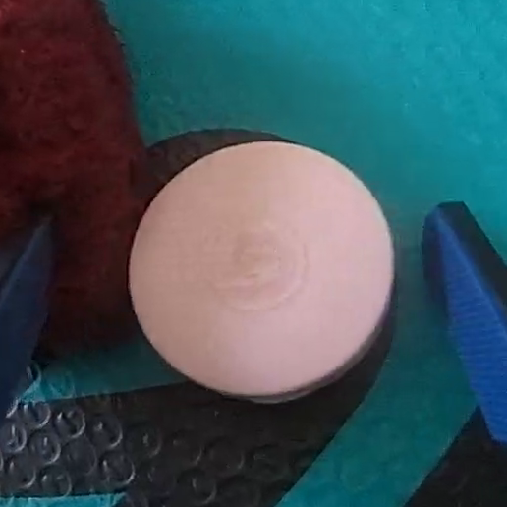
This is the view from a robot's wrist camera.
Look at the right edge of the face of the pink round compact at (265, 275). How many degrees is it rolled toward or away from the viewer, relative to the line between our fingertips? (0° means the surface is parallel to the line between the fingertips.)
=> toward by 9 degrees
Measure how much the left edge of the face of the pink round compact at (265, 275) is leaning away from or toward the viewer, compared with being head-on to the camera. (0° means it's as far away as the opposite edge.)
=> away by 7 degrees
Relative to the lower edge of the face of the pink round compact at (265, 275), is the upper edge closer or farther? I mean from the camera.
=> farther
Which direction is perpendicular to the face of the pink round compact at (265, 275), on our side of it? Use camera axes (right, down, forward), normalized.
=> (-0.14, -0.20, -0.97)
